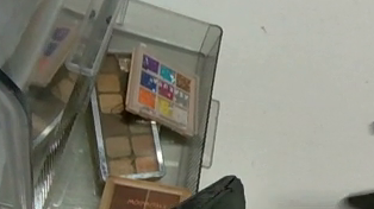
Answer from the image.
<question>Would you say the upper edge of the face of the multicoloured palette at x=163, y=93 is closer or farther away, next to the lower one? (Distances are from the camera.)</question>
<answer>Farther away</answer>
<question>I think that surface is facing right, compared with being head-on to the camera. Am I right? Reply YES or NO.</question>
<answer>YES</answer>
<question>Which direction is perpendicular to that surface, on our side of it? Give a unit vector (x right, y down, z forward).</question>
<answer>[0.67, -0.40, -0.62]</answer>
